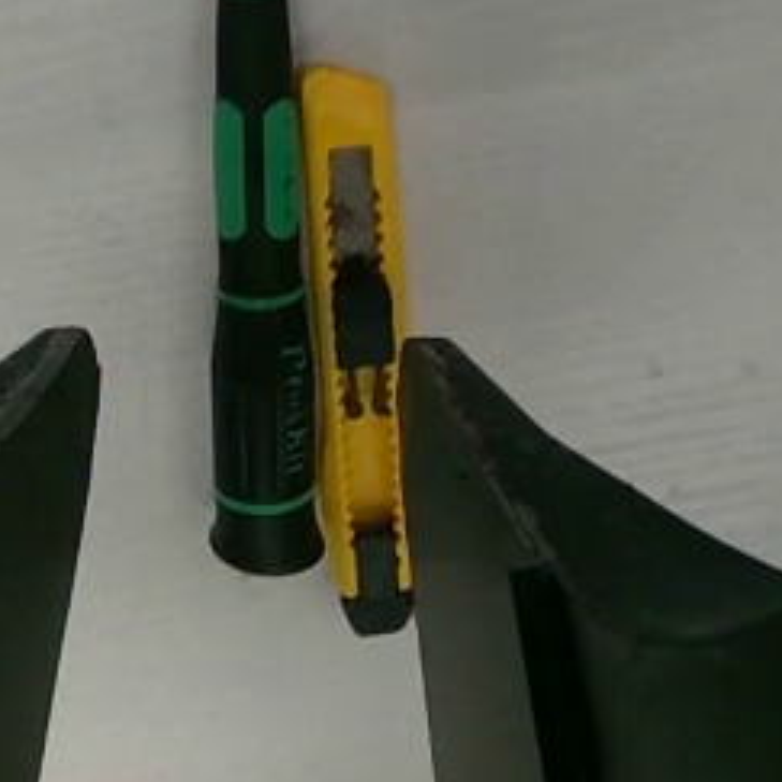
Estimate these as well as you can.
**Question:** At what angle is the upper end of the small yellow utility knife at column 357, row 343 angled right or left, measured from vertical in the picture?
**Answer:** 2° left

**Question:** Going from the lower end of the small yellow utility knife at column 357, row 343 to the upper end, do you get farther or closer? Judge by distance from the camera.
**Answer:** closer

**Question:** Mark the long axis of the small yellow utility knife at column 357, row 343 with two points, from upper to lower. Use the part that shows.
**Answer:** column 345, row 64 and column 368, row 633

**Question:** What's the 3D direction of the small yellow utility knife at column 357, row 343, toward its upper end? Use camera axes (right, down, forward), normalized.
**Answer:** (-0.02, -0.88, -0.47)

